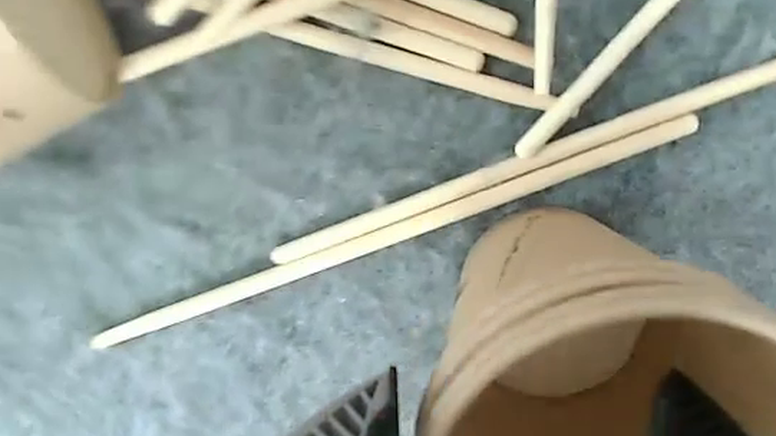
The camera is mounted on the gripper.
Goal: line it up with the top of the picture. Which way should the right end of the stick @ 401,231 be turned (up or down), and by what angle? turn it down by 20°
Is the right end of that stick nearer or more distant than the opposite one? nearer
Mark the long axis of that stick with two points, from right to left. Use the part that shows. 697,122 and 91,345
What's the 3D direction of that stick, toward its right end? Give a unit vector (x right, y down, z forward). (0.92, -0.34, -0.20)
